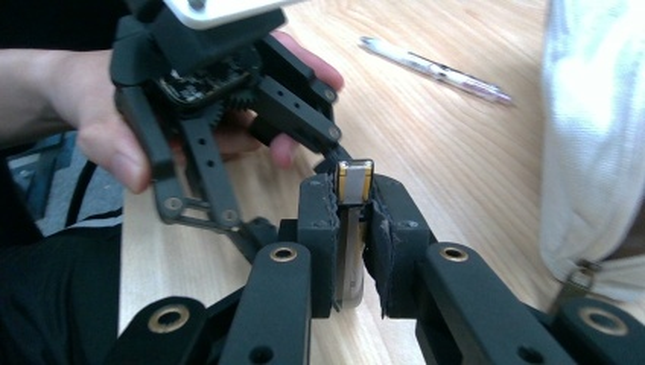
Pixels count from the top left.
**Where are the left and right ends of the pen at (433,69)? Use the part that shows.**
(360,40) and (511,100)

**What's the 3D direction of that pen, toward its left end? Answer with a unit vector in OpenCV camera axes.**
[-0.69, -0.52, 0.51]

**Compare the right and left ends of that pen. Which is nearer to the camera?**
the right end

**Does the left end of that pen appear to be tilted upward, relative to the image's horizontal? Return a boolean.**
true

